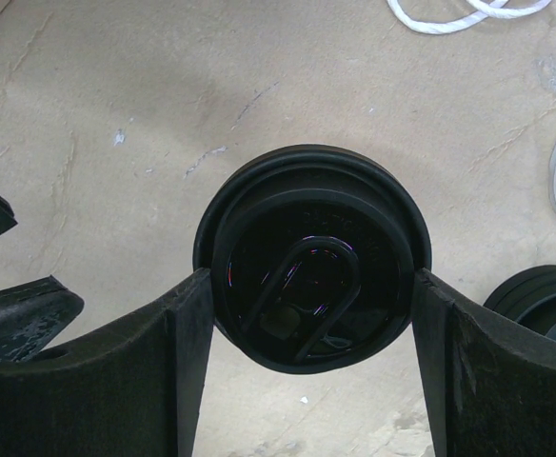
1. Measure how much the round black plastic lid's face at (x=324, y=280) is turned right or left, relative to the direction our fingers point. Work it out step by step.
Normal (right, down, forward): x=-0.09, y=0.27, z=-0.96
Fingers: x=0.06, y=-0.77, z=0.63
Result: 0 deg
